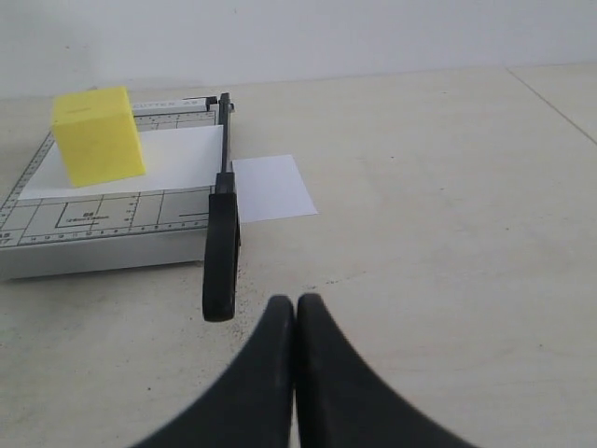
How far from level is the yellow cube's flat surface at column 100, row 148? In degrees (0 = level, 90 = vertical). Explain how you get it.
Normal (right, down, forward): (0.36, 0.57, -0.74)
Up: (-0.04, -0.76, -0.65)
Result: 88 degrees

